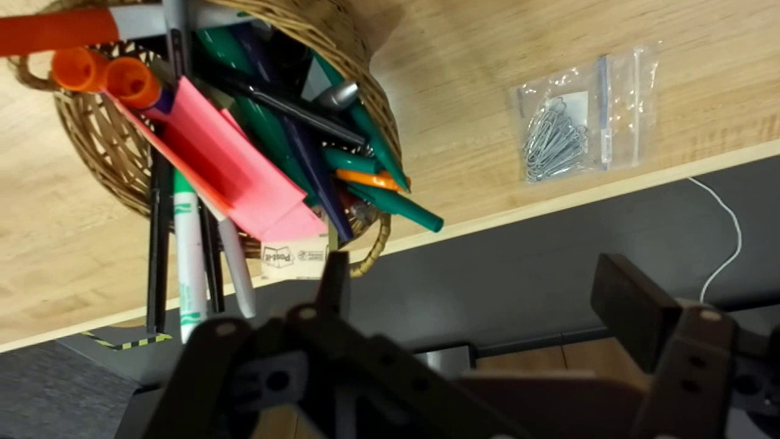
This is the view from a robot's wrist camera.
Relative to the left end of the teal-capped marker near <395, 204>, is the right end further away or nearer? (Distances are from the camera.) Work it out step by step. Ends: right <443, 225>; left <347, 184>
Axis, left to right (right, down, forward): (0.76, 0.35, -0.55)
Result: Nearer
